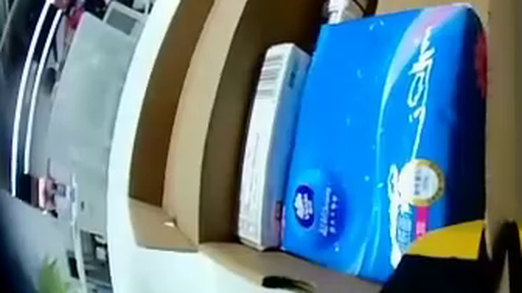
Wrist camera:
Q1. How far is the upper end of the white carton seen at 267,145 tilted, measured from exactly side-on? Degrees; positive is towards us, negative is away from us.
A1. -7

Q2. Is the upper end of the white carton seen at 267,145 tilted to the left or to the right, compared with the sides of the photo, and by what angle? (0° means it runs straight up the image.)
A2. 9 degrees right.

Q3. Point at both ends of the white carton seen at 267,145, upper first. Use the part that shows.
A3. 291,43 and 257,249

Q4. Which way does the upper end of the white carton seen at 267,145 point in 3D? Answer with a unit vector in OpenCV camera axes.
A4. (0.21, -0.97, 0.11)

